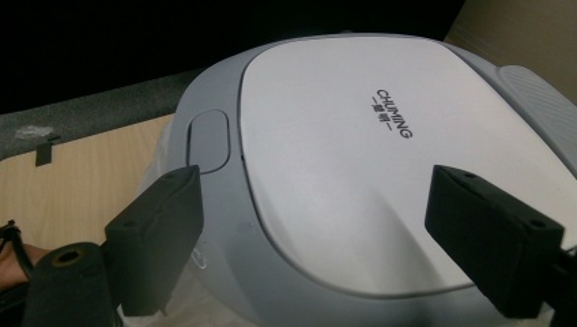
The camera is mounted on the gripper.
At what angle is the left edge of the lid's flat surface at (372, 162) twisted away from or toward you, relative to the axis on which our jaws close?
2° toward.

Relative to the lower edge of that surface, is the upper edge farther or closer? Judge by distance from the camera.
Farther.

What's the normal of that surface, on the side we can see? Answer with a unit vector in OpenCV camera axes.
x=0.04, y=-0.61, z=-0.79

